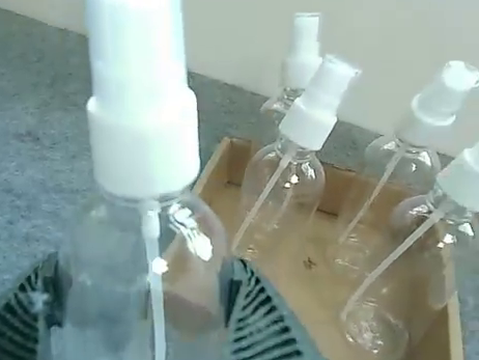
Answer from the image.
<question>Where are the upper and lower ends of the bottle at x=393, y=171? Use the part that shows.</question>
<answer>x=466, y=64 and x=327, y=266</answer>
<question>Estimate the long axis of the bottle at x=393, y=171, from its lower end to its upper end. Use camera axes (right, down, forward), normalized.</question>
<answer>(0.19, -0.63, -0.75)</answer>
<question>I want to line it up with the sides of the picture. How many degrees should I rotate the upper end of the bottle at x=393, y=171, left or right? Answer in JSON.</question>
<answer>{"turn": "left", "degrees": 34}</answer>
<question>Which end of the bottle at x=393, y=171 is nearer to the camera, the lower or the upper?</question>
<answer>the upper end</answer>
